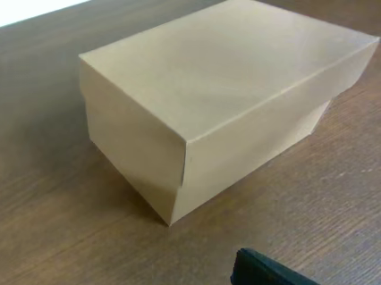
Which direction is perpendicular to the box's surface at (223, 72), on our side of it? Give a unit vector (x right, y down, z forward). x=0.15, y=-0.70, z=-0.69
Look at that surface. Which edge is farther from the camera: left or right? Right.
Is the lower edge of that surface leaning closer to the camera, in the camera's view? Yes.
